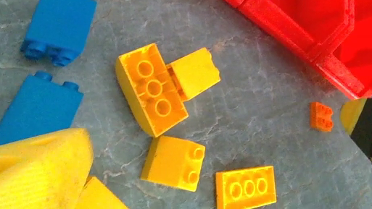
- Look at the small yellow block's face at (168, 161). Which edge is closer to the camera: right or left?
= right
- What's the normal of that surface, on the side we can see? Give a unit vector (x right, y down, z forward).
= (-0.27, -0.30, -0.91)
